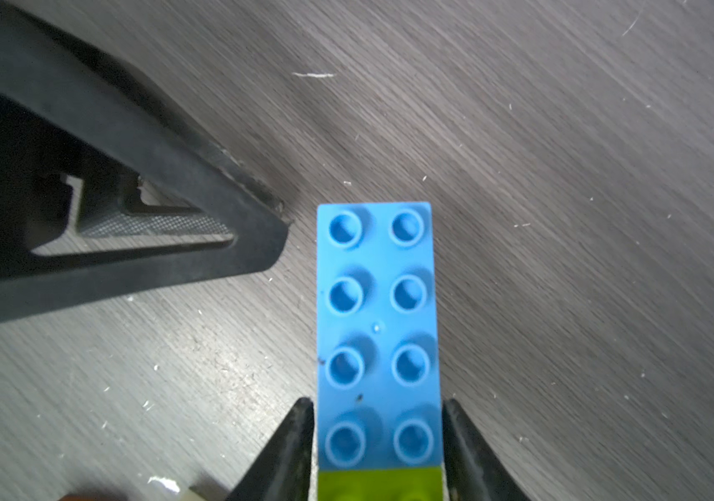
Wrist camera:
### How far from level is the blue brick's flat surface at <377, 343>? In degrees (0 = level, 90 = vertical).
5°.

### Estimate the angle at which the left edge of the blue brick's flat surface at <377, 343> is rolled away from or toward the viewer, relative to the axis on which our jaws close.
Toward by 1°.

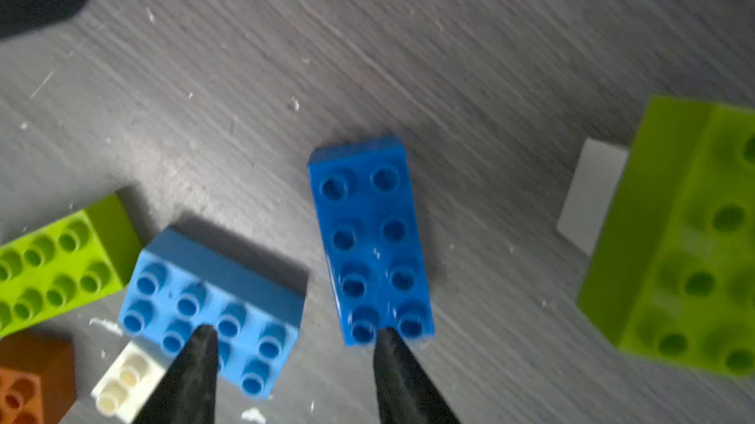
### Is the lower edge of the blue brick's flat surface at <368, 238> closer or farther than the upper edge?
Farther.

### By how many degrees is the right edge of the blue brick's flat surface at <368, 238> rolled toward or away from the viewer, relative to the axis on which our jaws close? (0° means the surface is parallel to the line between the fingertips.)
Toward by 3°.

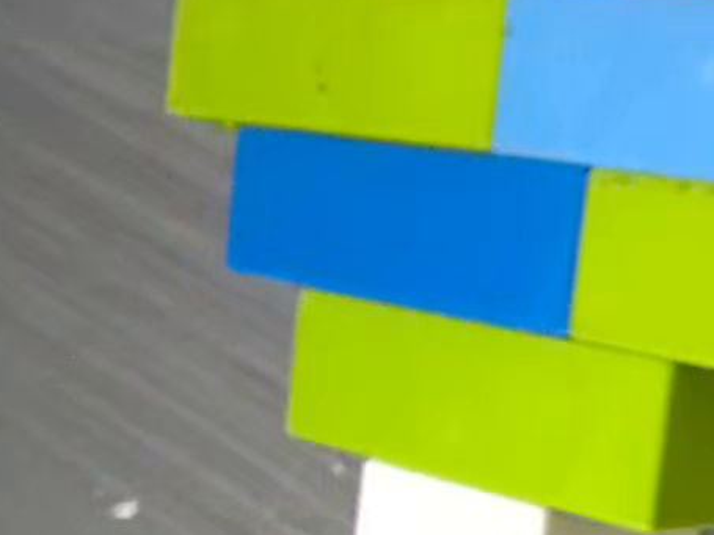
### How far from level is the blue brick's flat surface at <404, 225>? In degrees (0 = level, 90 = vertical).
1°.

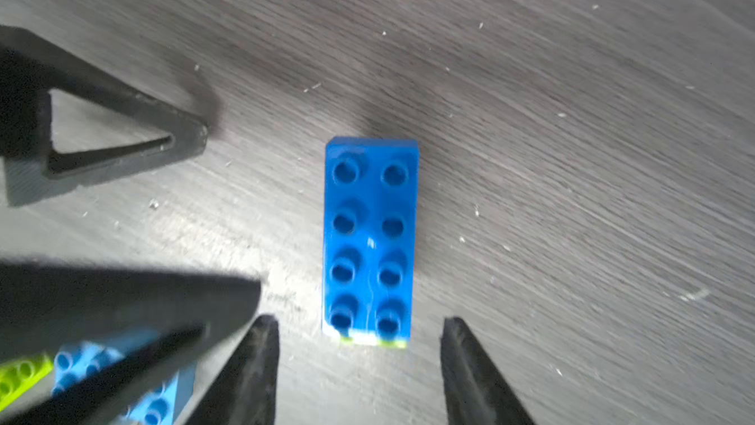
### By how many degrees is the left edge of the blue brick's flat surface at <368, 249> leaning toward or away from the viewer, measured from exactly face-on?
Away by 5°.

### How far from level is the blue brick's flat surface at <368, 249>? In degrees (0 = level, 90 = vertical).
3°.

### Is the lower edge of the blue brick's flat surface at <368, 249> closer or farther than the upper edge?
Farther.

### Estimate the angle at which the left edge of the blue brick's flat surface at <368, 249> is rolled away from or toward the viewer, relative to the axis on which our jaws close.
Away by 3°.

